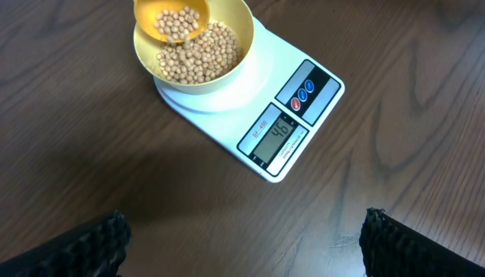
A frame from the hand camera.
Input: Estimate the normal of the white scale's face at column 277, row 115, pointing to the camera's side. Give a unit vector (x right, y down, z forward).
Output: [0.07, -0.23, -0.97]
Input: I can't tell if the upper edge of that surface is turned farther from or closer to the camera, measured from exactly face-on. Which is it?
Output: Farther from the camera
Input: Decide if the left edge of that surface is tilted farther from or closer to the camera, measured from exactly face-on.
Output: Closer to the camera
